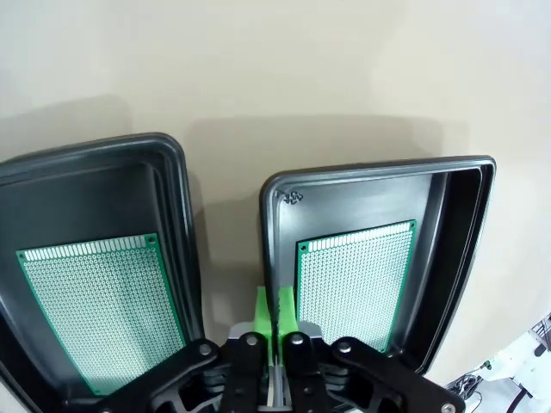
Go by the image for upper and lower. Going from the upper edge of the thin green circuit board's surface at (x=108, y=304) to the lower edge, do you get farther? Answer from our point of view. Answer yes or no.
yes
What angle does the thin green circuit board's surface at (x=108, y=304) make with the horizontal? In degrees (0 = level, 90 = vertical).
1 degree
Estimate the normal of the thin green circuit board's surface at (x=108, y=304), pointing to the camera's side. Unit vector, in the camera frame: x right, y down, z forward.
x=0.27, y=0.39, z=-0.88
